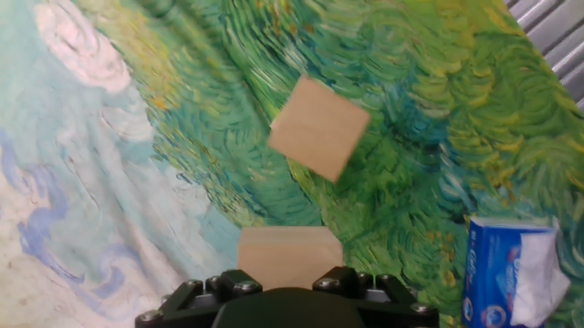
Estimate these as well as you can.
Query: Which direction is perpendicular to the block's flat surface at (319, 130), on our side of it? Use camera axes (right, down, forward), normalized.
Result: [0.02, 0.08, -1.00]
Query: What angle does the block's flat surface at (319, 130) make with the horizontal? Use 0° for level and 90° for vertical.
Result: 1°
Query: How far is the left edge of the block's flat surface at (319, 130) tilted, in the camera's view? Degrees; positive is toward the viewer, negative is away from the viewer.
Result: 5
